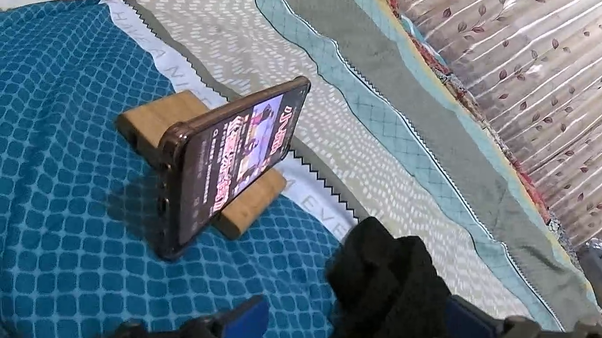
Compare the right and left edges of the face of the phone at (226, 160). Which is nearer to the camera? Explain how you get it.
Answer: Normal (right, down, forward): [0.89, 0.40, -0.21]
Result: Left.
